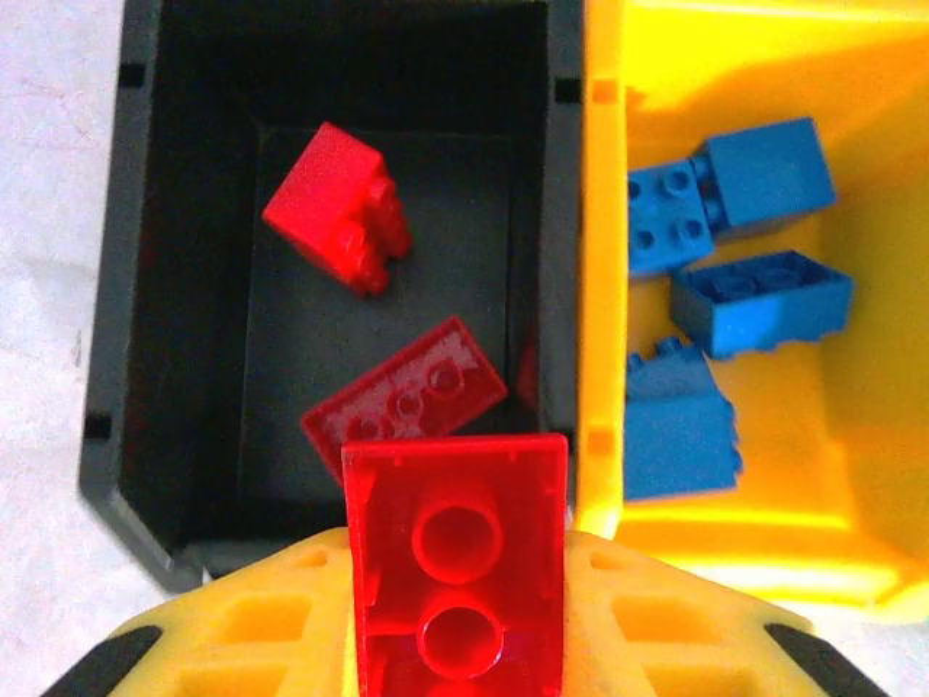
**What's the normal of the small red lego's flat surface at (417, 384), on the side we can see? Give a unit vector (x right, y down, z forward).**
[0.01, -0.11, -0.99]

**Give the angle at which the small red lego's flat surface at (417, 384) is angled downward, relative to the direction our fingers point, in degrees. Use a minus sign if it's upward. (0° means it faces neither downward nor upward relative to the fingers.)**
-32

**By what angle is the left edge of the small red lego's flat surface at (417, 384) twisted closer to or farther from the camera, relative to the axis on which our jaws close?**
0 degrees

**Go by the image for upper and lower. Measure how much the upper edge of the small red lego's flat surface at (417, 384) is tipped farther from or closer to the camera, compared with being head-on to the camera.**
Farther from the camera by 3 degrees

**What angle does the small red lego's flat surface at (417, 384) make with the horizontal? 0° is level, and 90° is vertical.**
2 degrees

